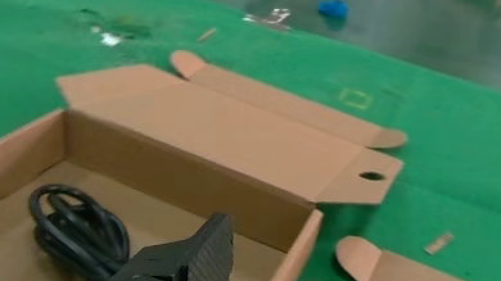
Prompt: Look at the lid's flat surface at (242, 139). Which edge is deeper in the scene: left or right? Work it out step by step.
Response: Normal (right, down, forward): [0.23, -0.91, -0.34]
Result: right

